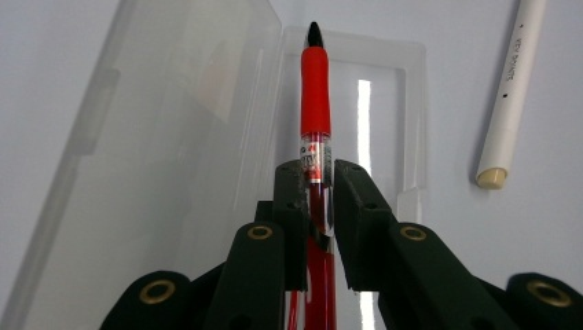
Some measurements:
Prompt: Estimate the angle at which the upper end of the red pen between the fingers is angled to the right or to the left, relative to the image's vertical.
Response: Left by 2 degrees.

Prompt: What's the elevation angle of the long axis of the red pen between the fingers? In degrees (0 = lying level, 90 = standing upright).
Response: 3 degrees.

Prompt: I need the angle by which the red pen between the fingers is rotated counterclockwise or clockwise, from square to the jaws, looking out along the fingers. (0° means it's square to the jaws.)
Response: CCW by 1 degree.

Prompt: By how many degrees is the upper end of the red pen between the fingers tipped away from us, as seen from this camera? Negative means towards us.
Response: 14

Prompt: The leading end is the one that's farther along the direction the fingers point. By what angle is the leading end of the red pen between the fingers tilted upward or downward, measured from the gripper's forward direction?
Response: Up by 59 degrees.

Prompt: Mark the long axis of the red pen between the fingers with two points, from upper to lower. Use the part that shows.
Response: x=313, y=22 and x=325, y=329

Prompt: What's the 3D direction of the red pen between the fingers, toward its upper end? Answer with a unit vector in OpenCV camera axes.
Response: [-0.02, -0.97, 0.23]

